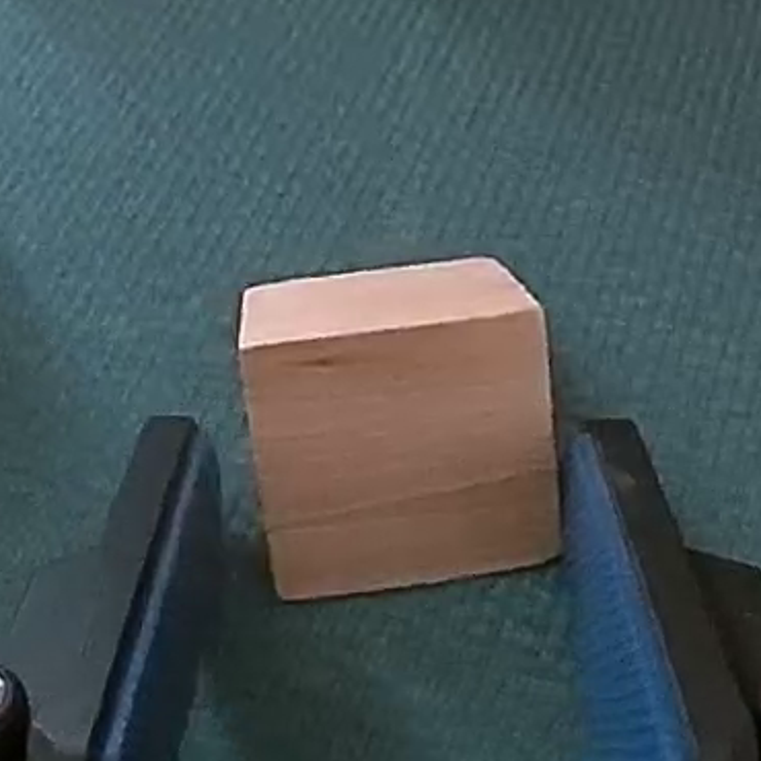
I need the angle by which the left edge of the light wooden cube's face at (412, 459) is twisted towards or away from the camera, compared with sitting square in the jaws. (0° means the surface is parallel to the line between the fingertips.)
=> 3° towards
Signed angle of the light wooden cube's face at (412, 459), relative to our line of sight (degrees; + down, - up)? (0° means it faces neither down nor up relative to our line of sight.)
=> 19
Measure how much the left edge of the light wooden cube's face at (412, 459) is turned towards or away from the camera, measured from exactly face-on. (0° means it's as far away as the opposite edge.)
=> 5° towards
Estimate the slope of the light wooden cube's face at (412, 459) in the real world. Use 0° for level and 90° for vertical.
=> 45°
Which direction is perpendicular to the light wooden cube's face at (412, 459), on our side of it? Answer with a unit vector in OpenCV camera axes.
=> x=0.06, y=0.27, z=-0.96
